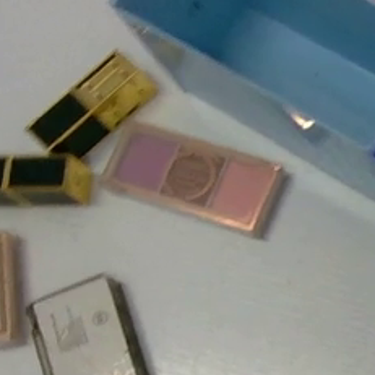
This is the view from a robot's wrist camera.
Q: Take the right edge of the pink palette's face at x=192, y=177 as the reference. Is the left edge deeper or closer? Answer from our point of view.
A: Deeper
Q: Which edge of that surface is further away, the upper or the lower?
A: Upper
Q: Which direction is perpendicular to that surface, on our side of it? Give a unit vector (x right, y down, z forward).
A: x=-0.43, y=-0.42, z=-0.80
